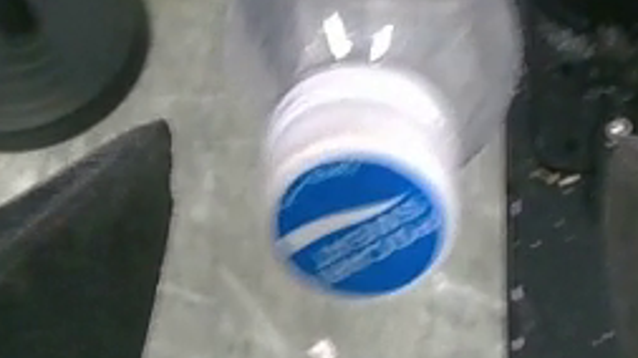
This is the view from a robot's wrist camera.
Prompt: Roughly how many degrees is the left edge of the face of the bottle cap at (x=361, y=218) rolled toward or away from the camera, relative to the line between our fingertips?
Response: 1° toward

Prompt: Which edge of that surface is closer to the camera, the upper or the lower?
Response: upper

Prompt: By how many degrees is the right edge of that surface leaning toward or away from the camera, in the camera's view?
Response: 4° toward

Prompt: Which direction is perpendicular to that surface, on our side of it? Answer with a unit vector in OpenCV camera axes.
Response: [-0.09, 0.57, -0.82]

